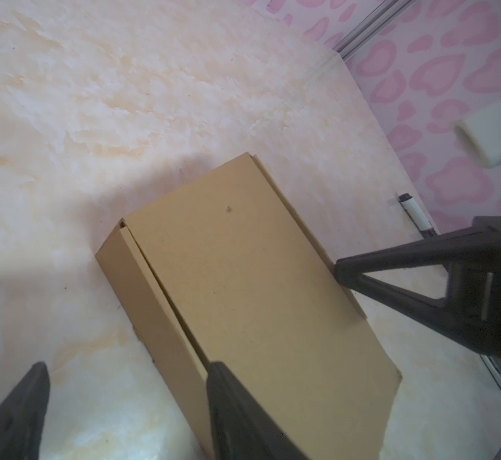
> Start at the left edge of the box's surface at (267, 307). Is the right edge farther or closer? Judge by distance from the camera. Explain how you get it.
Normal (right, down, forward): x=0.72, y=-0.35, z=-0.60
Result: Farther
